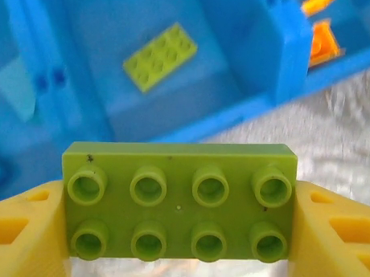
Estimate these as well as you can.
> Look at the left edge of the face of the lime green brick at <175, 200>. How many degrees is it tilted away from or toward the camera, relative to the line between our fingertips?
Toward by 2 degrees.
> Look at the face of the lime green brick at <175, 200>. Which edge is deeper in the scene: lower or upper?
Lower.
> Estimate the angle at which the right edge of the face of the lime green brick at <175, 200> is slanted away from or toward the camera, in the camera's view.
Away by 1 degree.
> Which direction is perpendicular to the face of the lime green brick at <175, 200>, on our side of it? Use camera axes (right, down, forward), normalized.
[0.05, 0.30, -0.95]
